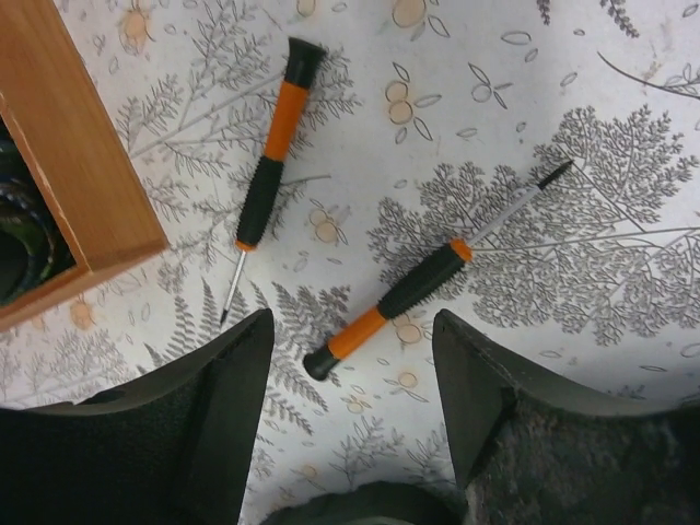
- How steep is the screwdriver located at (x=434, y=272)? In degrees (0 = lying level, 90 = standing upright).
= 7 deg
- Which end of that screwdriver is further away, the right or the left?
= left
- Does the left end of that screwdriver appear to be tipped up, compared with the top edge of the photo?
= nope
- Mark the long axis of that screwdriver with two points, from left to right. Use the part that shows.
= (x=307, y=372) and (x=572, y=160)
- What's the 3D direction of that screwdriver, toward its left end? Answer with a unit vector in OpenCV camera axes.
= (-0.72, 0.63, 0.31)
